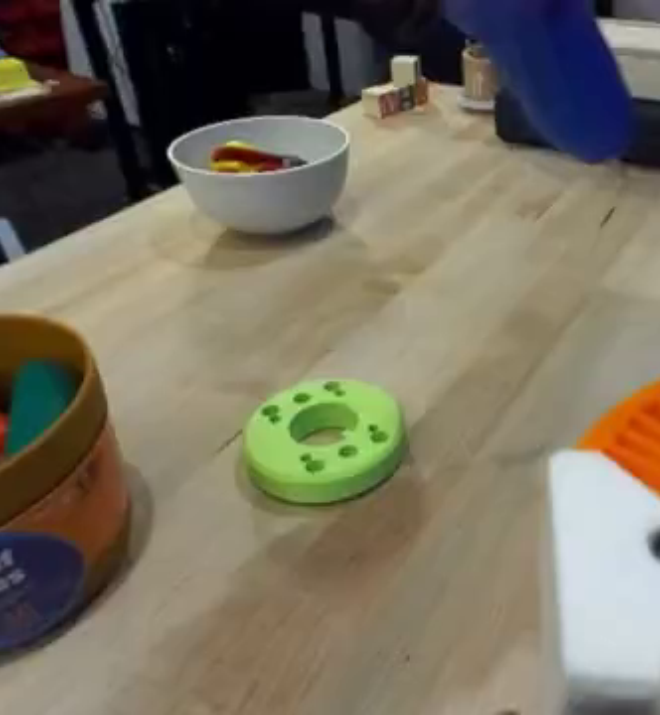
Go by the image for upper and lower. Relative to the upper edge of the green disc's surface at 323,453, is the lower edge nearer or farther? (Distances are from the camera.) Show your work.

Normal (right, down, forward): x=-0.13, y=-0.81, z=-0.57
Result: Nearer.

